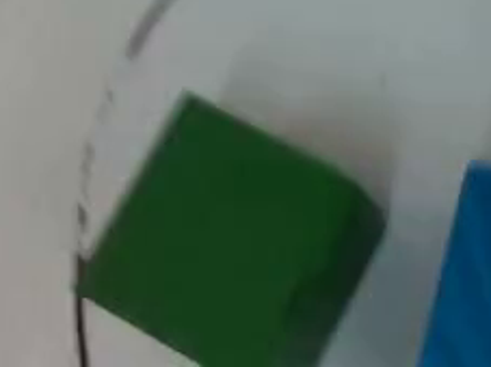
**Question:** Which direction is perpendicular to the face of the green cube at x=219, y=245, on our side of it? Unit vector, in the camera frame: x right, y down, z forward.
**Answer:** x=-0.23, y=-0.13, z=-0.96

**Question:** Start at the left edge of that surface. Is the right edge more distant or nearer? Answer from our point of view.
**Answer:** Nearer.

